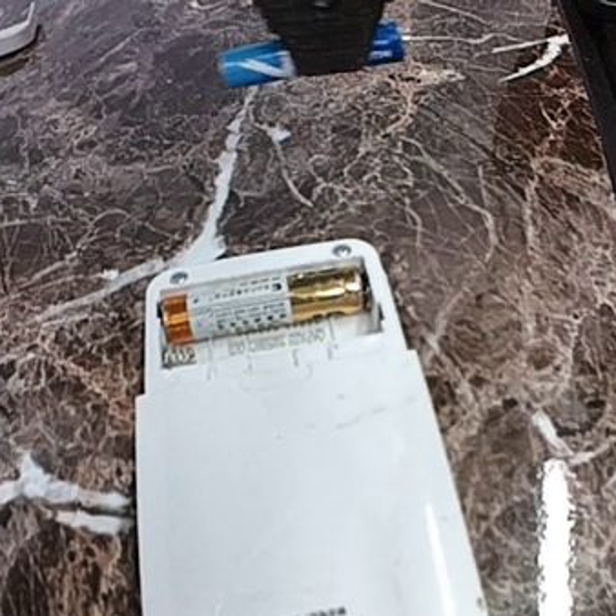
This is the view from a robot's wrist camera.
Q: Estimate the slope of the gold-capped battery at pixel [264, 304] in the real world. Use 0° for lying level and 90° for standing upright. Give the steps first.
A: Ends: right [367, 287]; left [162, 323]
Axis, left to right (right, down, forward): [0.99, -0.16, 0.04]
Up: [-0.08, -0.64, -0.77]
Result: 0°
